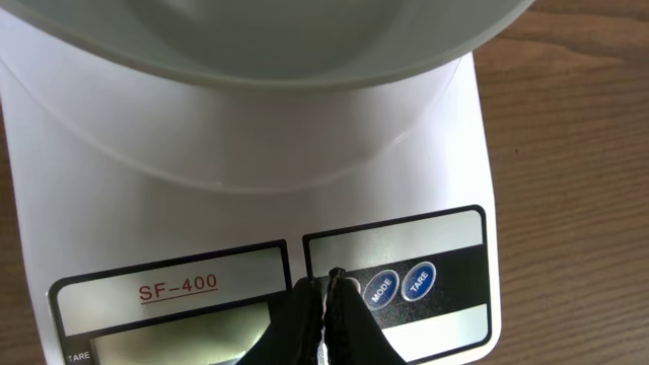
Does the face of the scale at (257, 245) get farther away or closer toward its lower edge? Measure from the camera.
farther away
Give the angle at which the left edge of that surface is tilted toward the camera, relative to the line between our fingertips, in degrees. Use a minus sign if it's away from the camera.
12
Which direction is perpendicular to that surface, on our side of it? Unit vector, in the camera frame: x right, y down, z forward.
(0.21, 0.07, -0.98)
